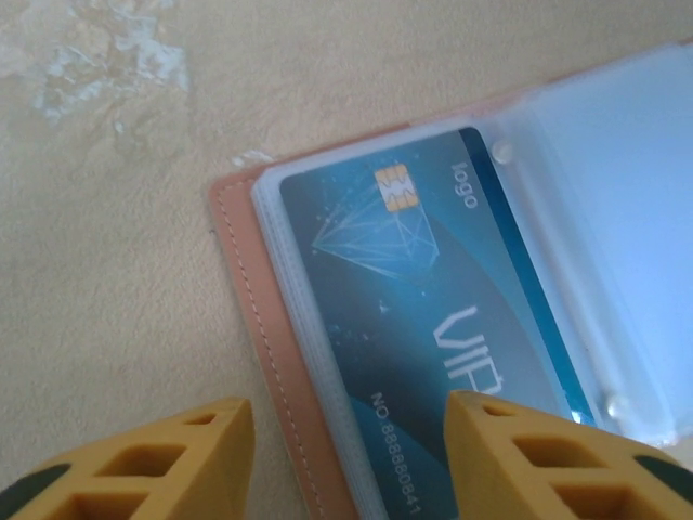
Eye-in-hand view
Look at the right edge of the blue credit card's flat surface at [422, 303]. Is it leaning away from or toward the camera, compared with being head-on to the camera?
away
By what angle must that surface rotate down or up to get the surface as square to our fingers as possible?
turn it 35° down
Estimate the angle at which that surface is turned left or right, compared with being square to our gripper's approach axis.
8° right
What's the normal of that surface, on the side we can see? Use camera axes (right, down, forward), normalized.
x=0.12, y=-0.15, z=-0.98
